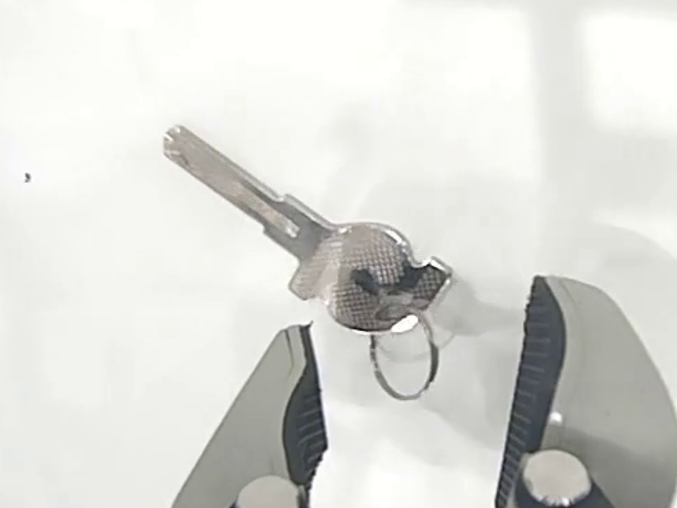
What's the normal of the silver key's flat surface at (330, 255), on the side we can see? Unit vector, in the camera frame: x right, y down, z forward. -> (-0.36, 0.33, -0.87)
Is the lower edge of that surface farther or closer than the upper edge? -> farther
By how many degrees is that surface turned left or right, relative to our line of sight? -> 23° left
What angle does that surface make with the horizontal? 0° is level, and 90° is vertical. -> 4°
